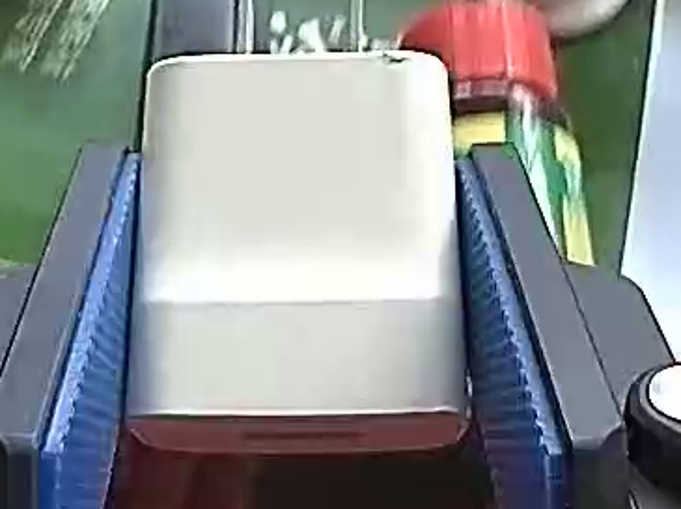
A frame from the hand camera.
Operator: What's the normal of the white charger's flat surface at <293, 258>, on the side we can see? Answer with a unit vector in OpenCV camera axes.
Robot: [-0.05, -0.28, -0.96]
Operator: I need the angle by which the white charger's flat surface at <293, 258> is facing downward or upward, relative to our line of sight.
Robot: Up by 16 deg
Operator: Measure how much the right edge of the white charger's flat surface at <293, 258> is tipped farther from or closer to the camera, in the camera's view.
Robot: Closer by 5 deg
